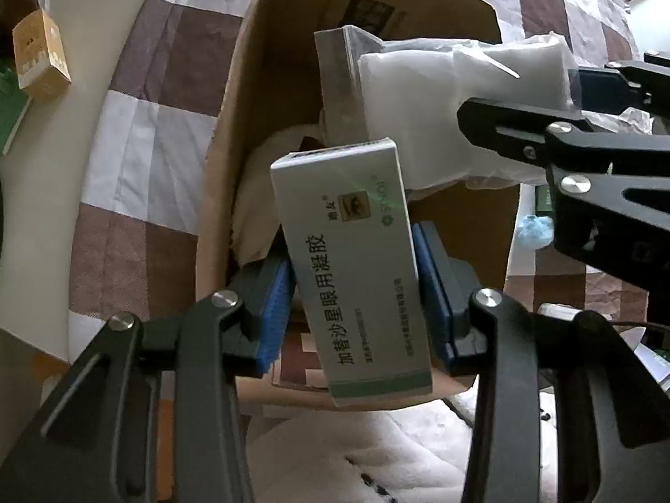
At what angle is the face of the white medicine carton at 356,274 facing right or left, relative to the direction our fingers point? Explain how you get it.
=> Normal (right, down, forward): x=-0.09, y=0.34, z=-0.94
Fingers: x=0.05, y=-0.55, z=0.84
Result: left by 2°
